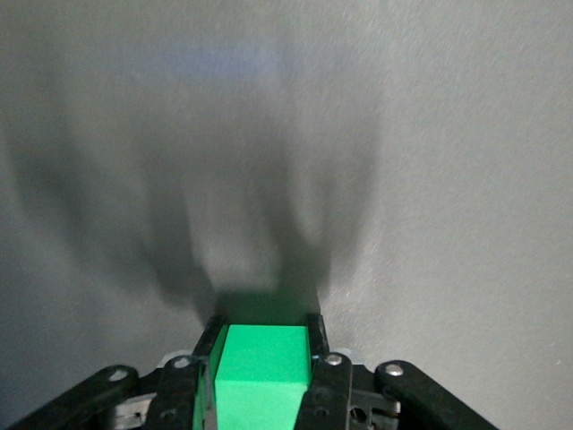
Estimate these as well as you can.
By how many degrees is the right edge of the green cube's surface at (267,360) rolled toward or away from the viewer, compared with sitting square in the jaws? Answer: 3 degrees away from the viewer
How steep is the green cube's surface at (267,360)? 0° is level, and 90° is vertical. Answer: 88 degrees
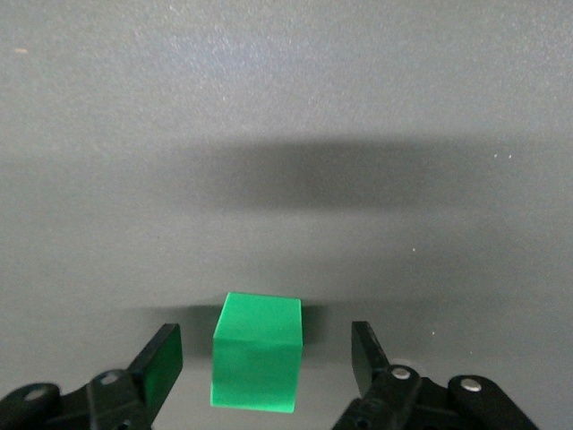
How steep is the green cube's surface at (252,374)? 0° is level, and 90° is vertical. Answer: 3 degrees
